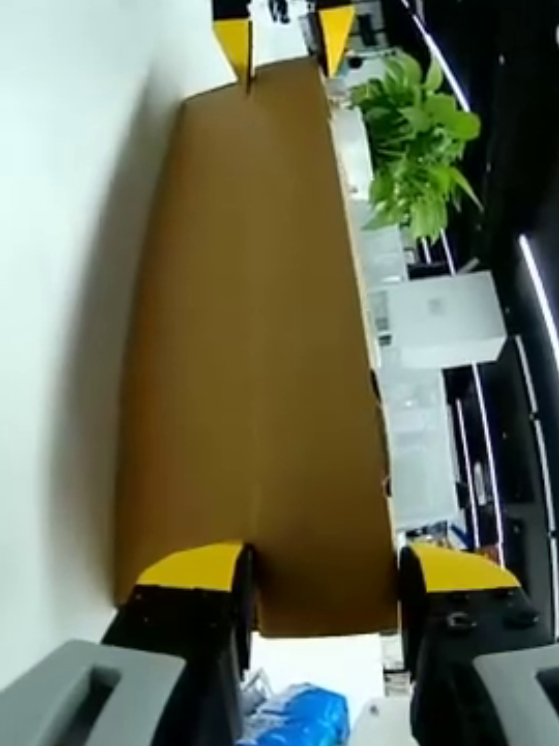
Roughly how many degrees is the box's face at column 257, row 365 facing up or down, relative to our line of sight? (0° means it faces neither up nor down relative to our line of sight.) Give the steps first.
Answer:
Normal (right, down, forward): x=-0.34, y=-0.37, z=-0.86
Result: up by 25 degrees
